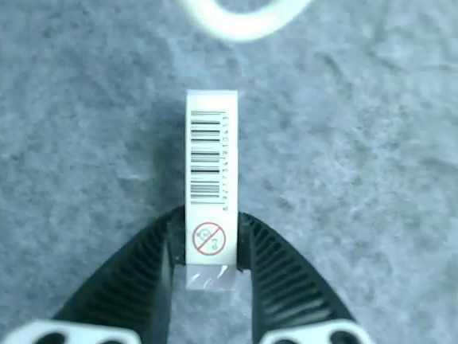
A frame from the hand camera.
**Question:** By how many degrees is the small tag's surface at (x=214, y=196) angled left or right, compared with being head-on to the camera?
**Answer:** 0 deg

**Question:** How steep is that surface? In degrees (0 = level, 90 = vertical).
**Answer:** 4 deg

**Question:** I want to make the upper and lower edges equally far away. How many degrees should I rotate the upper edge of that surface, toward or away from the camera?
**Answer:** turn it away from the camera by 18 deg

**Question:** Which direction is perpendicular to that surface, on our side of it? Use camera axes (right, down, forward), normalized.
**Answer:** (0.04, 0.25, -0.97)

